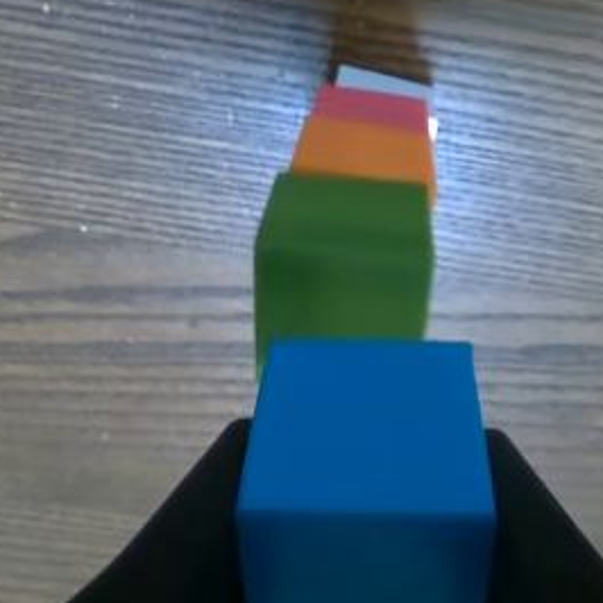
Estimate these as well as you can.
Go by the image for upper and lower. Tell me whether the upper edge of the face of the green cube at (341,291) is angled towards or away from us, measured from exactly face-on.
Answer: Towards us
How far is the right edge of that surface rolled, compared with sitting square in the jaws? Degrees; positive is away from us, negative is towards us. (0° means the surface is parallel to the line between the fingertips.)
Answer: -2
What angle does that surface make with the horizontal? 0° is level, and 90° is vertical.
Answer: 2 degrees
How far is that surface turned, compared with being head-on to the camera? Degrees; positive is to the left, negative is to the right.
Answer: 5
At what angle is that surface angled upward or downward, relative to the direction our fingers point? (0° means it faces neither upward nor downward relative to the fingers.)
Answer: 2 degrees upward
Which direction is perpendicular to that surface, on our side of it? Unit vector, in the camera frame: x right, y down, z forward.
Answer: (-0.12, 0.51, -0.85)
